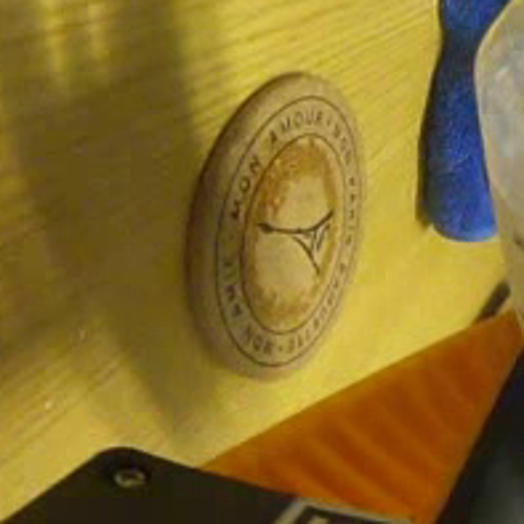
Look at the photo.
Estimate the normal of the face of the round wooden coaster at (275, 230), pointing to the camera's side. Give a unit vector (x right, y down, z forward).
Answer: x=0.81, y=0.27, z=-0.53
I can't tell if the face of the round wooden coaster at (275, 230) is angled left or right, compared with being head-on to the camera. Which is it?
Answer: Right.
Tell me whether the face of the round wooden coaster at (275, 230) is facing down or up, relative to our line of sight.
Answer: Down.
